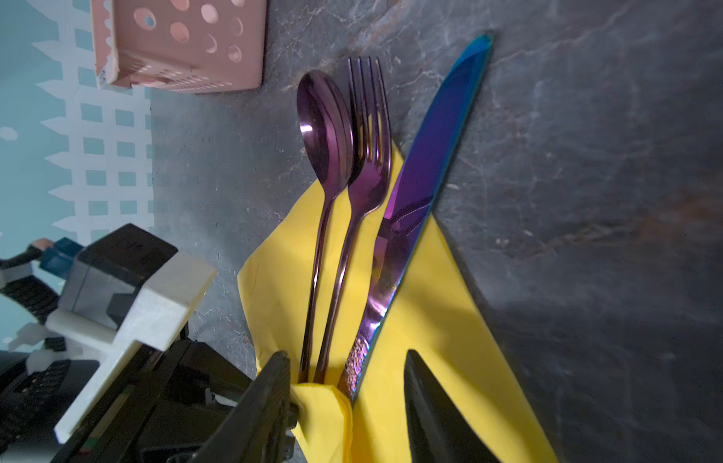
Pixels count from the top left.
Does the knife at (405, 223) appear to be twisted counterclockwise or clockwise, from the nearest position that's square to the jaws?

clockwise

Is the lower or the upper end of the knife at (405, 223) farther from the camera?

lower

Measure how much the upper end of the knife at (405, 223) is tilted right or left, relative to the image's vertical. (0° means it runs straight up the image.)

20° right

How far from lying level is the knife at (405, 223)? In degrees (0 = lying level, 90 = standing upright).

1°

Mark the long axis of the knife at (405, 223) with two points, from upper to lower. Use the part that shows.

(475, 31) and (342, 397)

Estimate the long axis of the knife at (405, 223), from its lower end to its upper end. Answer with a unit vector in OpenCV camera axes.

(0.29, -0.89, -0.35)

